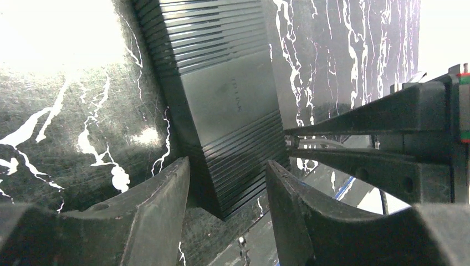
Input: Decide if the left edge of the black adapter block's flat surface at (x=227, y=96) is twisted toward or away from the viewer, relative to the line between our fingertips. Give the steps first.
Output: Normal (right, down, forward): [0.64, 0.08, -0.76]
Line between the fingertips: [1.00, 0.00, 0.02]
Result: toward
